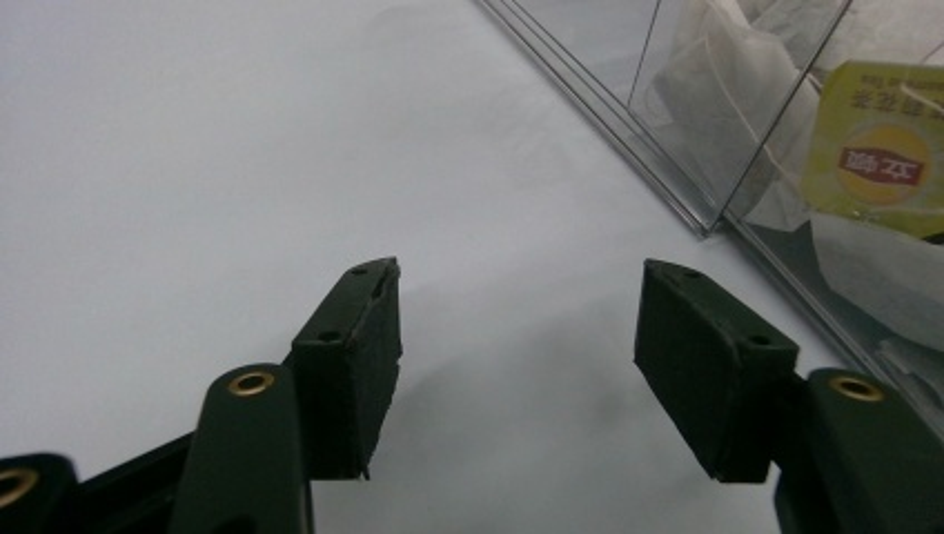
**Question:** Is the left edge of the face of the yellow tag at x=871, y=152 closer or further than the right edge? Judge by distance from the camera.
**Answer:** further

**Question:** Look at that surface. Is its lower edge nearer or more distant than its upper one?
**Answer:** more distant

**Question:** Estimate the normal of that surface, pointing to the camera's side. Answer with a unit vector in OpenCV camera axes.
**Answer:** [-0.89, 0.32, -0.32]

